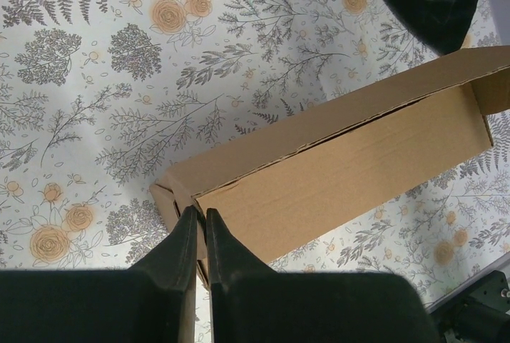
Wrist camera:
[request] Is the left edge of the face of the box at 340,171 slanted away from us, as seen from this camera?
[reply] no
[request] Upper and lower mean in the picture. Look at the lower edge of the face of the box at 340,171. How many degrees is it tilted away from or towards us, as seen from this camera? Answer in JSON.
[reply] {"direction": "away", "degrees": 6}
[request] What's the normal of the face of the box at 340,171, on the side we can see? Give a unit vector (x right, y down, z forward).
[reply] (0.41, 0.08, -0.91)
